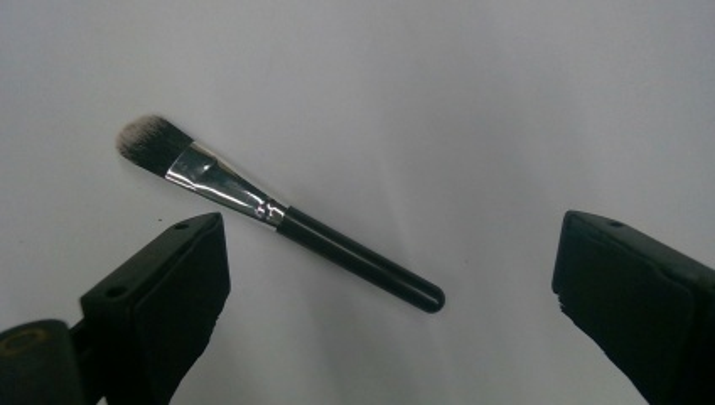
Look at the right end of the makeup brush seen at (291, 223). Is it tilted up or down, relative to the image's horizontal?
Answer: down
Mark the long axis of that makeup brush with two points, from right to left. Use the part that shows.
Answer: (442, 306) and (122, 129)
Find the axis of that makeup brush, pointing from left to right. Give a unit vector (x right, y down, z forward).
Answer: x=0.87, y=0.49, z=0.08
